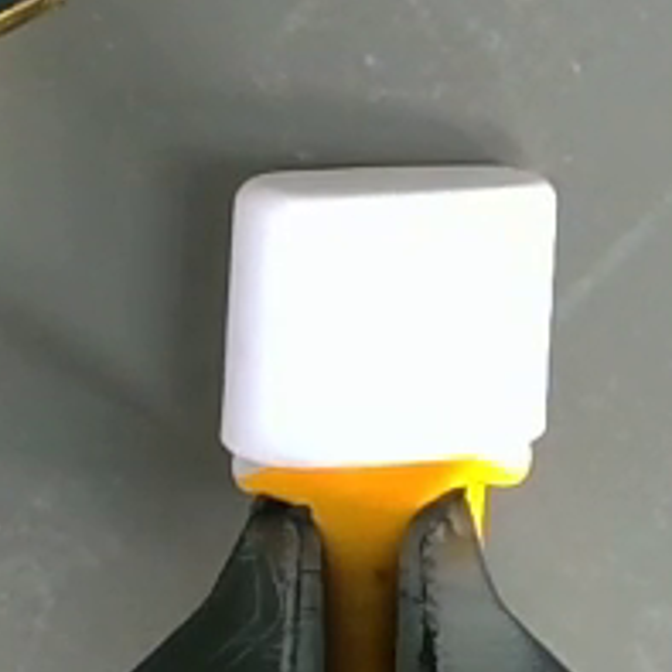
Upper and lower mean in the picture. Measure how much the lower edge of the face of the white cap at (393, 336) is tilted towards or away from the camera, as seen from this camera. Away by 2°
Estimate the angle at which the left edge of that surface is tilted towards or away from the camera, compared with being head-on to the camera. Towards by 11°
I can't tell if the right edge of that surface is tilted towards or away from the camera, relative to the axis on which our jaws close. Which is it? Away
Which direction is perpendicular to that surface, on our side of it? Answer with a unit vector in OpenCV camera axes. x=0.15, y=0.04, z=-0.99
